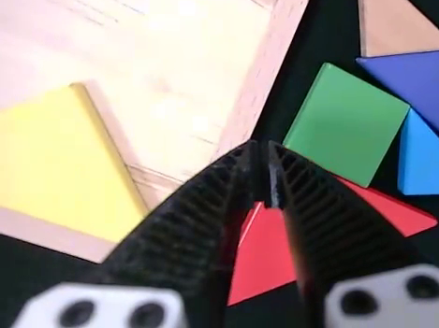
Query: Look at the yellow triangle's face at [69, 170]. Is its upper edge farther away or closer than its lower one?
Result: closer
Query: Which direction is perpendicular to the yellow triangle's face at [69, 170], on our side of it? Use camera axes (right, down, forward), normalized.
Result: [-0.06, 0.26, -0.96]
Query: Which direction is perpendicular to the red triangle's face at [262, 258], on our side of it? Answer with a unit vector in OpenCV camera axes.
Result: [-0.09, 0.31, -0.95]
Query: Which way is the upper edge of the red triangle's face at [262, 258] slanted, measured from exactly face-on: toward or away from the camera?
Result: toward the camera
